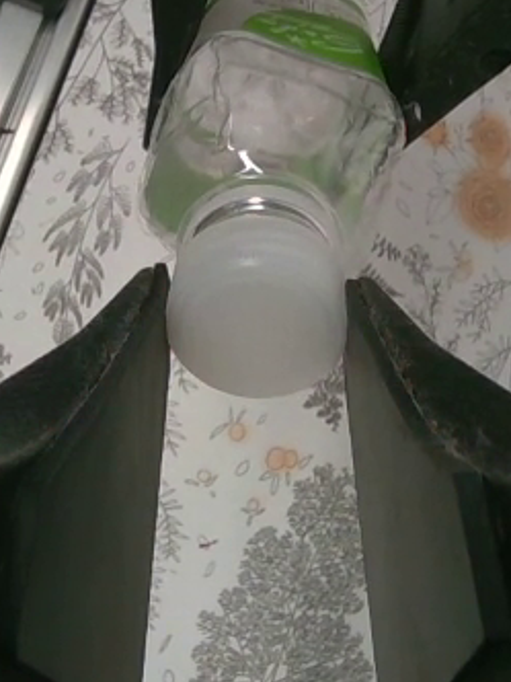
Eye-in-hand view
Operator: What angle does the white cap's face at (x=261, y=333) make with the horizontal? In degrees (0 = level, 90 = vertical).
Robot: 41°.
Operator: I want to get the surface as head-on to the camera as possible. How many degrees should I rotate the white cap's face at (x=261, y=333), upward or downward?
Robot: Turn it upward by 31°.
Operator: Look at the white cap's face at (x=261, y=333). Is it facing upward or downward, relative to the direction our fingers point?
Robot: Upward.
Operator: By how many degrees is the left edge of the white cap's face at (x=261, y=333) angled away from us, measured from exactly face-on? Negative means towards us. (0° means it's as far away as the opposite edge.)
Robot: 0
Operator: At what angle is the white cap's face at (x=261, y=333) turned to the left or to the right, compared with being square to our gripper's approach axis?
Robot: To the right by 1°.
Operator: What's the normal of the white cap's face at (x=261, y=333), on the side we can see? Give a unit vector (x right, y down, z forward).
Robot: (-0.01, 0.52, -0.85)
